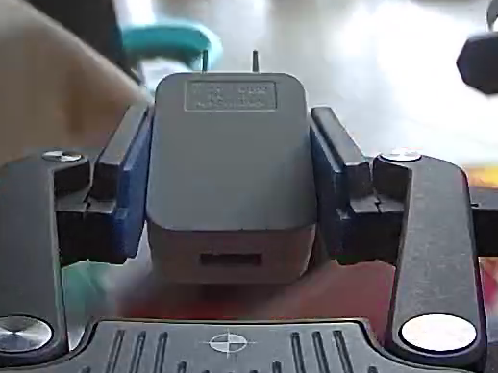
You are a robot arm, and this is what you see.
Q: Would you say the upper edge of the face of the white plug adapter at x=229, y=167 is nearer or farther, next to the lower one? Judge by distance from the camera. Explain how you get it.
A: Normal (right, down, forward): [0.00, -0.53, -0.85]
Result: farther
